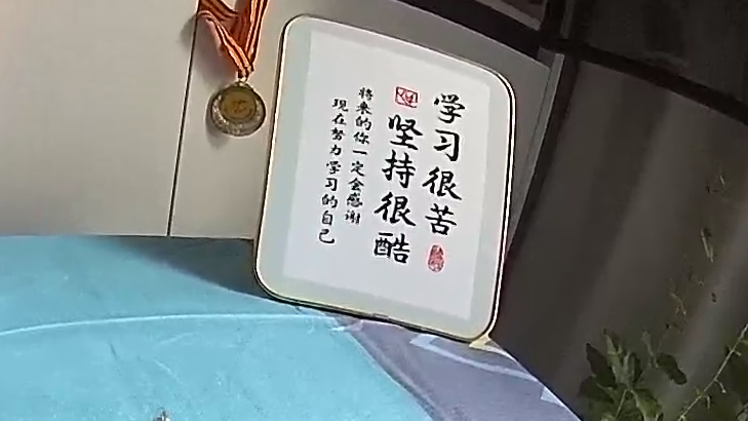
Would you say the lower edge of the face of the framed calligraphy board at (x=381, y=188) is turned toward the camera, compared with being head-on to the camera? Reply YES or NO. YES
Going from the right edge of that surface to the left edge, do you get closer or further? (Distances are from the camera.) closer
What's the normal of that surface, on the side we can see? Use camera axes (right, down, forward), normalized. (0.32, -0.19, -0.93)
